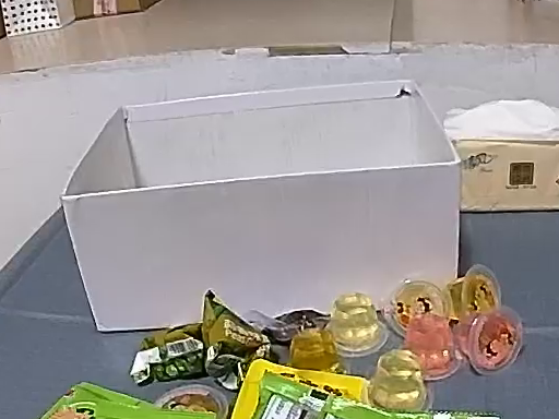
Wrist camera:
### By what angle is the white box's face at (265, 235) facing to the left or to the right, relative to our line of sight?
Left by 1 deg

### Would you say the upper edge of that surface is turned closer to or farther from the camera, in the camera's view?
Closer

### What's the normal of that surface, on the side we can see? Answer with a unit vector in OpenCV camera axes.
[0.00, 0.47, -0.88]

